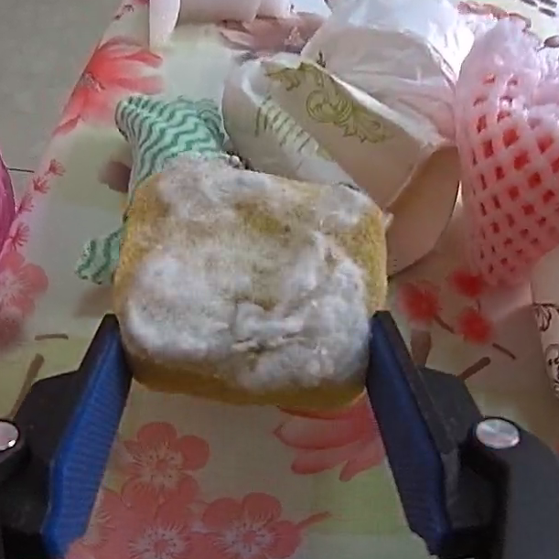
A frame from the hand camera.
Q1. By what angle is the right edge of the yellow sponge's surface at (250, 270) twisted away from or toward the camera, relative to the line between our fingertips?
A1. 5 degrees away

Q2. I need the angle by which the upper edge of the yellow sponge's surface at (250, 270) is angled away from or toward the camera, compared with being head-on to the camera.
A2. 29 degrees away

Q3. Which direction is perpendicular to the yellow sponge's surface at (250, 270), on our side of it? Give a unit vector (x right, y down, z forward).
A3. x=0.15, y=-0.46, z=-0.87

